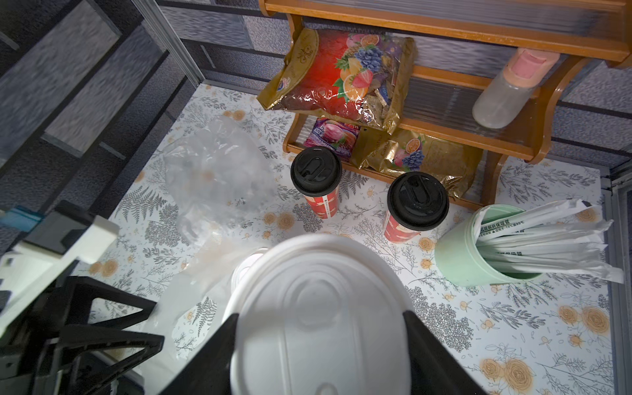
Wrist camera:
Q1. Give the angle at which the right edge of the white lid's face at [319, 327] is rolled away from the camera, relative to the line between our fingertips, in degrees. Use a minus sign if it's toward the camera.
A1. -2

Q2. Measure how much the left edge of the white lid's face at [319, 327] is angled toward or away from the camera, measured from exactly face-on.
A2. Away from the camera by 2 degrees

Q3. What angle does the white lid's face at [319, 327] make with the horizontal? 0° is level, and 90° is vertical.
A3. 5 degrees

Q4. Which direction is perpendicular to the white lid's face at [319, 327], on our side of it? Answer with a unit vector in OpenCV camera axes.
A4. x=-0.04, y=-0.42, z=-0.91

